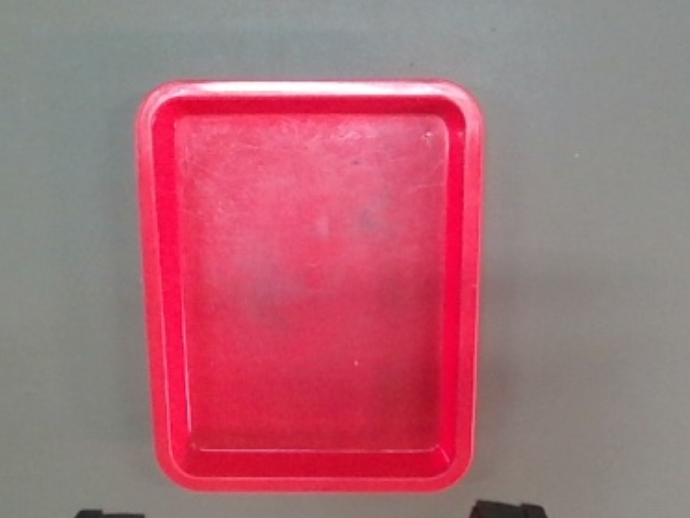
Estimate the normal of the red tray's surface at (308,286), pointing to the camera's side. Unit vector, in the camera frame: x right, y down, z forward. x=-0.03, y=0.16, z=-0.99
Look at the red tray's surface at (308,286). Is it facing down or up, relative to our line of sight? Down
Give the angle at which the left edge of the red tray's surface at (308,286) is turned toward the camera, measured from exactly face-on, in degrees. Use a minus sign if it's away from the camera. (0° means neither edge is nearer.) -5
